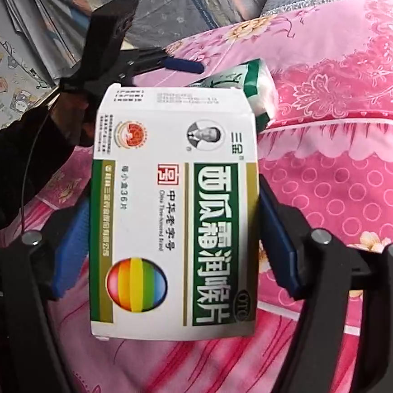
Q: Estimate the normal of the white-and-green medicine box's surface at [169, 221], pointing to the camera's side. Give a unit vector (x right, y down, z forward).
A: (0.10, -0.06, -0.99)
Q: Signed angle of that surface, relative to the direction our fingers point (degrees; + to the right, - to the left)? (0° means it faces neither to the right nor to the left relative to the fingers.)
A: 2
